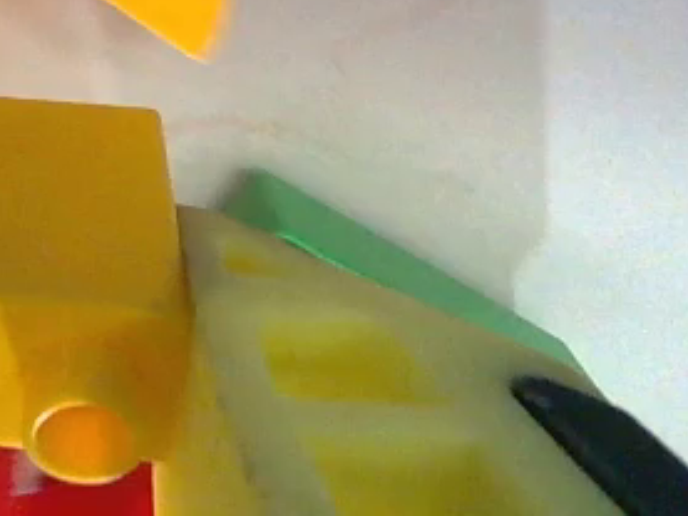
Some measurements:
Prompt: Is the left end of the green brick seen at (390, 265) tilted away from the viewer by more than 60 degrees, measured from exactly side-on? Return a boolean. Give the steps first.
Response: Ends: left (230, 184); right (579, 360)
Axis, right to left (right, down, forward): x=-0.73, y=-0.34, z=-0.59
Result: False

